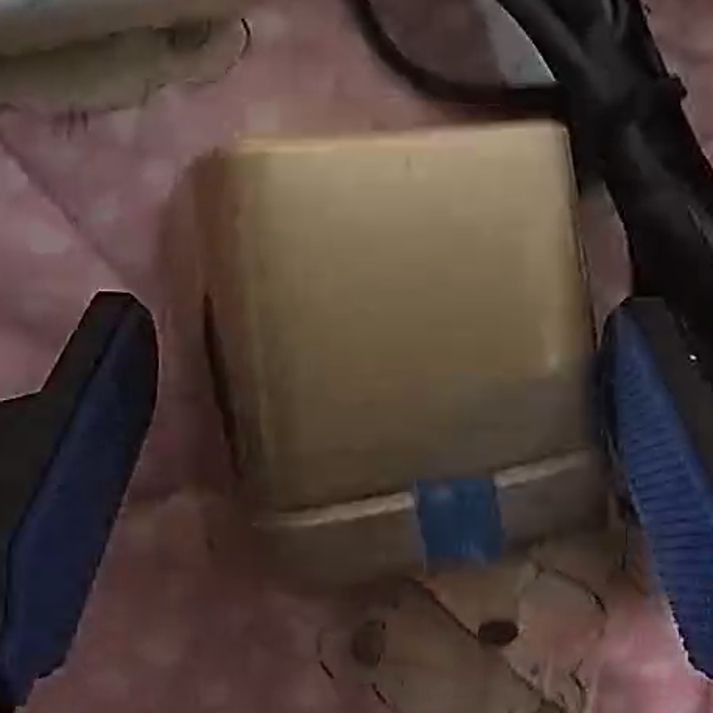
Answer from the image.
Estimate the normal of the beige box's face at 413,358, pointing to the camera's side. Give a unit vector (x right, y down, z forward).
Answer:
[0.18, 0.16, -0.97]
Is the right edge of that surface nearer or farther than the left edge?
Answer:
farther
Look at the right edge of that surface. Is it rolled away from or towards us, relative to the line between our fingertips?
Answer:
away
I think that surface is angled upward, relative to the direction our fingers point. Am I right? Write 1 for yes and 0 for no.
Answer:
1
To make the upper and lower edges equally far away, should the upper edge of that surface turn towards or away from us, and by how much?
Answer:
turn it 9 deg away from us
